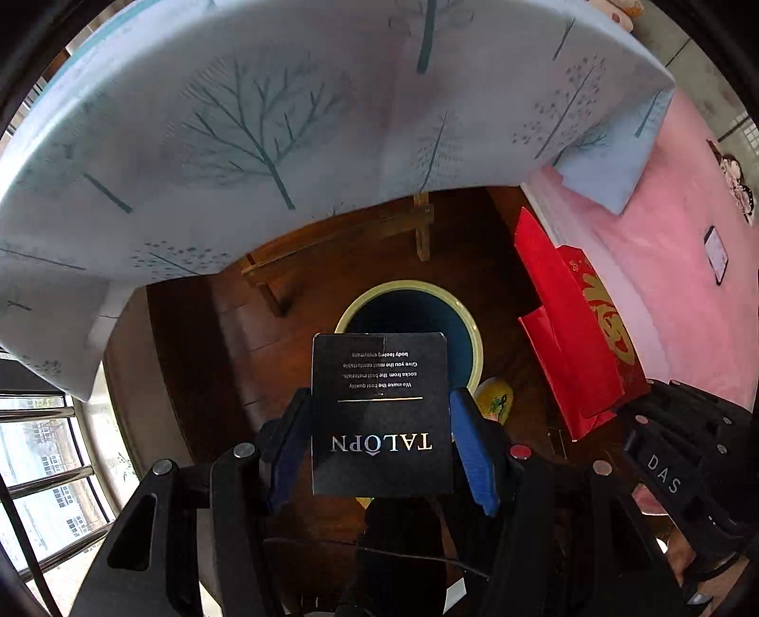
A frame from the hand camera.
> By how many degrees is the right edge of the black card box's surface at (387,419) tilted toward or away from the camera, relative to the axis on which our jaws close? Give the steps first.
Normal (right, down, forward): x=0.08, y=-0.26, z=-0.96
Line between the fingertips: x=1.00, y=0.01, z=0.02
Result: 4 degrees away.
